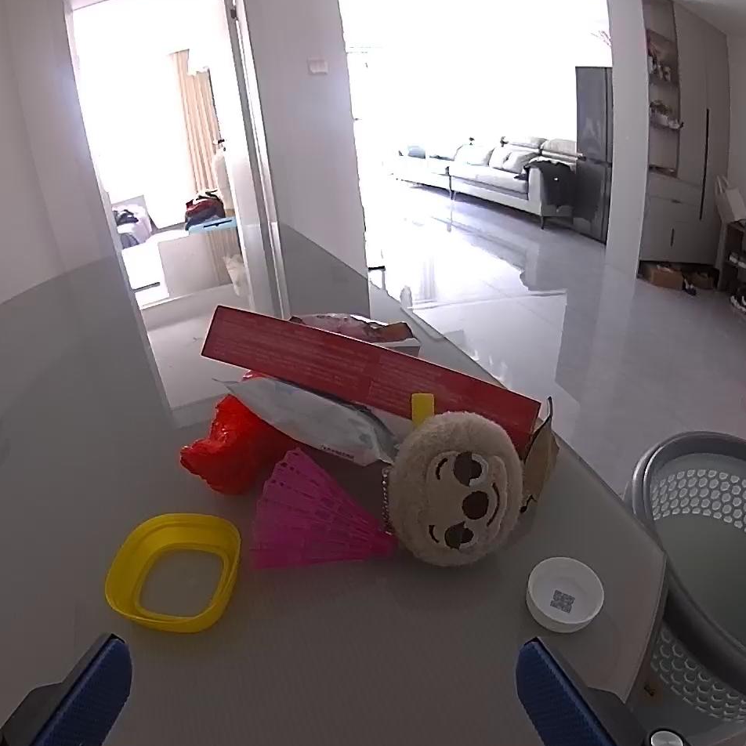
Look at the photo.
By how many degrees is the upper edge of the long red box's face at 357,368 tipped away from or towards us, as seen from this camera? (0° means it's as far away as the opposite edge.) 10° away
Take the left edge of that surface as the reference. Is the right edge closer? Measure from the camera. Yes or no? yes
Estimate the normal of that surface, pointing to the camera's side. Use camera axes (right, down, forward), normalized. (-0.15, -0.17, -0.97)
